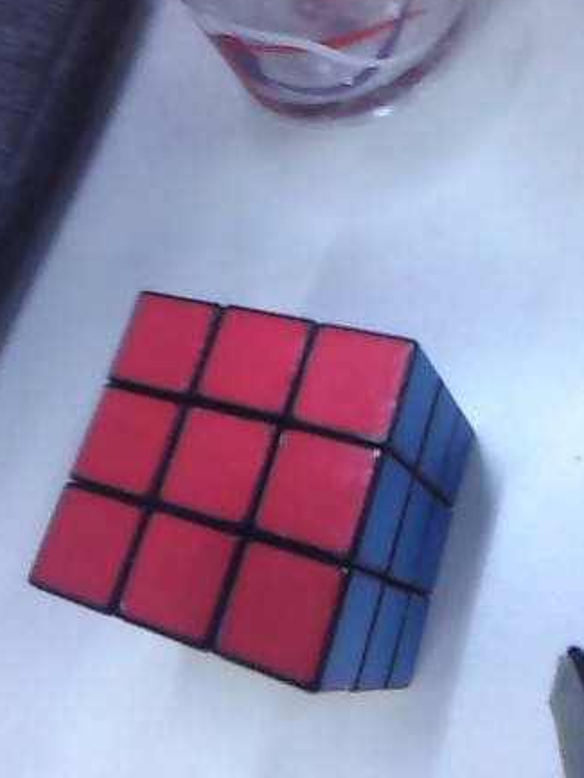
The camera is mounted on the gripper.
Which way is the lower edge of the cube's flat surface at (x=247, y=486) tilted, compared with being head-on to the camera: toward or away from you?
toward me
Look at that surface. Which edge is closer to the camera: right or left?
the right edge
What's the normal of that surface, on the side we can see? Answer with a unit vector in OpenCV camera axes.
(-0.36, -0.30, -0.88)
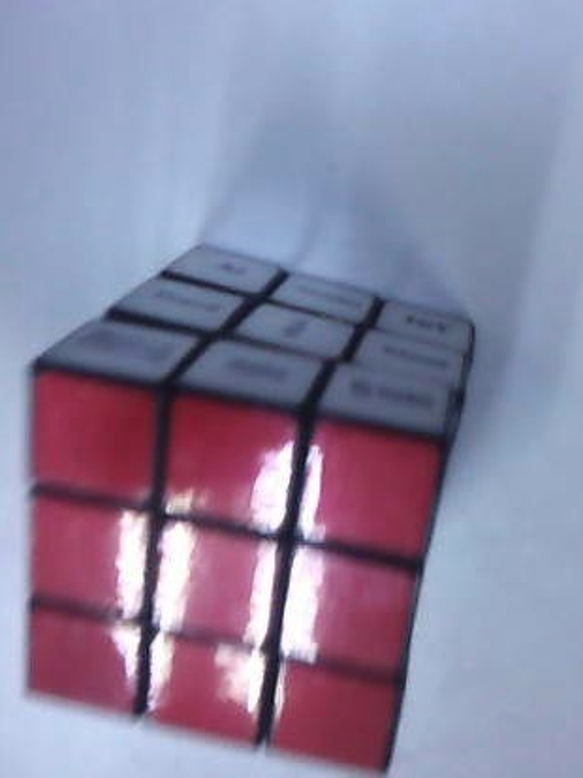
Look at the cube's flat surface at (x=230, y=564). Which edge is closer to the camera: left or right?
the right edge
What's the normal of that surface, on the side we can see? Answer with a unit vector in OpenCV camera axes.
(-0.19, 0.35, -0.92)
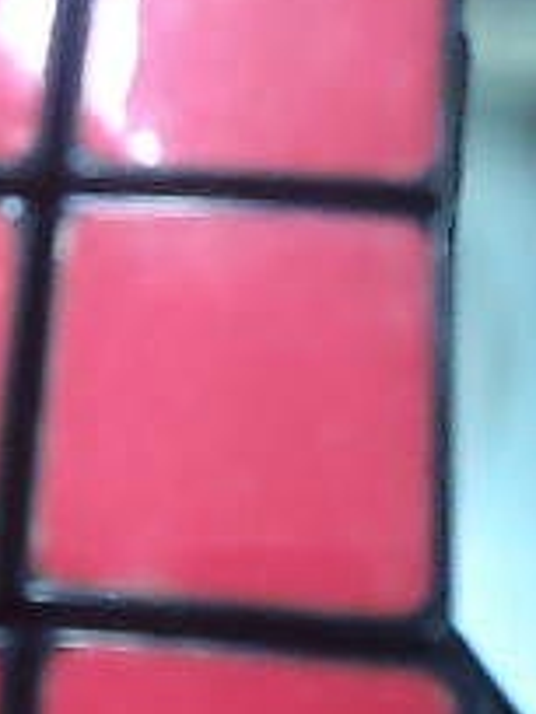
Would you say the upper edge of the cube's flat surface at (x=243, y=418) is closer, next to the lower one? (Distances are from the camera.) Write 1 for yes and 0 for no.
0
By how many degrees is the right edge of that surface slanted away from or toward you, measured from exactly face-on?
4 deg toward me
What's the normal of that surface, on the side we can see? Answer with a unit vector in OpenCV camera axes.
(-0.06, -0.27, -0.96)
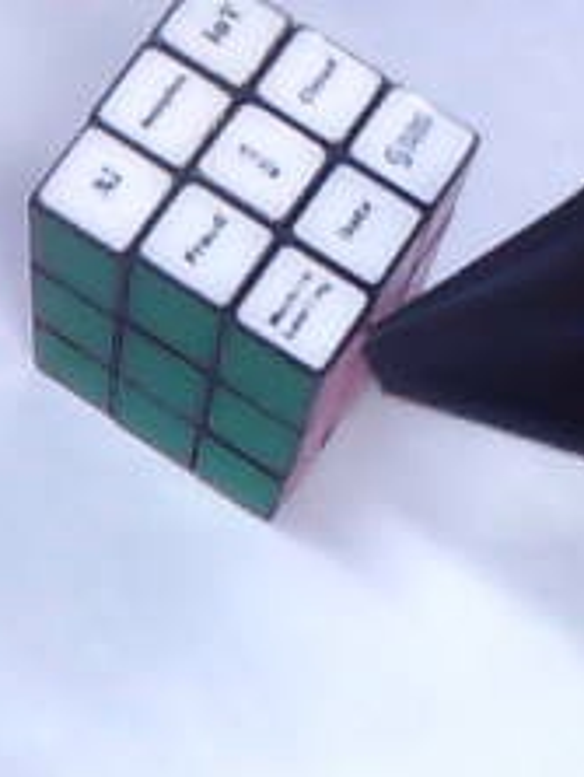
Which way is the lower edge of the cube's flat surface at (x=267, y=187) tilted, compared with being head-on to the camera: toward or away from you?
toward me
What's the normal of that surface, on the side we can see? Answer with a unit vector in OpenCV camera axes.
(0.13, -0.48, -0.87)
